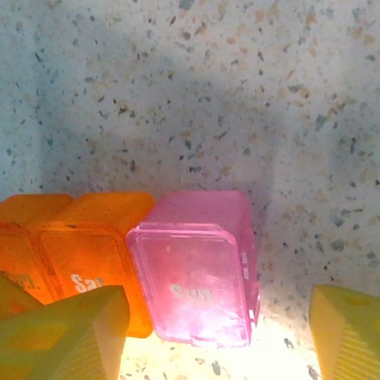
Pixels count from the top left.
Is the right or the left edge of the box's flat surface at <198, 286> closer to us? the right edge
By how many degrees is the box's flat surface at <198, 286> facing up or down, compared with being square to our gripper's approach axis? up by 4 degrees
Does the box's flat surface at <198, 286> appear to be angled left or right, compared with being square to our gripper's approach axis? left
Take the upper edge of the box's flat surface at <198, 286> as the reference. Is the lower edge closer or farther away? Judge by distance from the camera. farther away
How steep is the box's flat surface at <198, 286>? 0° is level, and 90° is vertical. 16 degrees
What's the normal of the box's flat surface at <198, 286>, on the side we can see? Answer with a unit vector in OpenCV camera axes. (-0.27, 0.40, -0.88)
